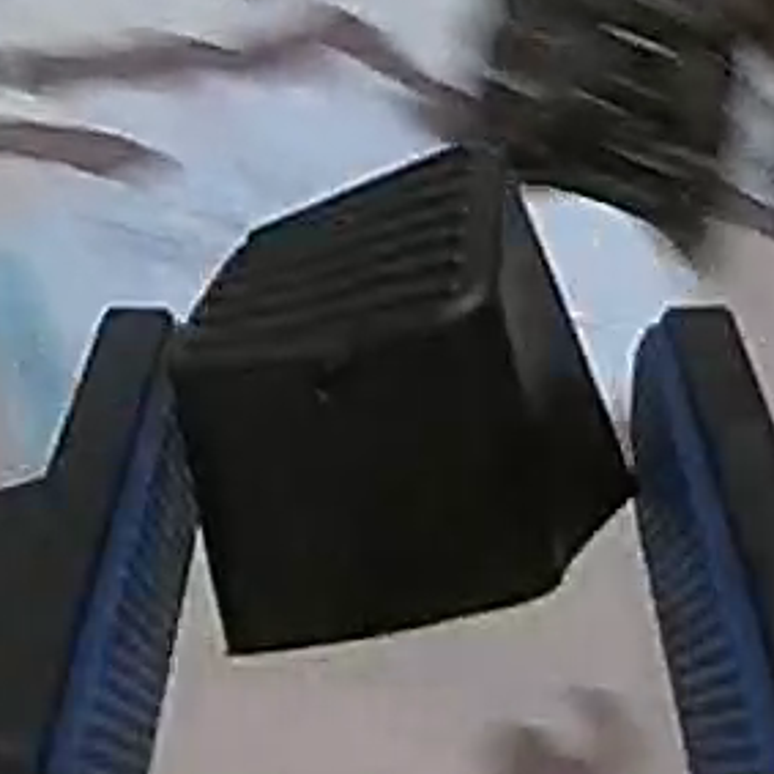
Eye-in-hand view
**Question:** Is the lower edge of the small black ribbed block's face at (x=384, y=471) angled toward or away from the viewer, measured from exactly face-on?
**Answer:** Away from the viewer.

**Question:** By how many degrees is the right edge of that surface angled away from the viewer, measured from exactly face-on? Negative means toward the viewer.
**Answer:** -4

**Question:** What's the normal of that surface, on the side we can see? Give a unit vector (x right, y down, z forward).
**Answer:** x=-0.06, y=0.36, z=-0.93

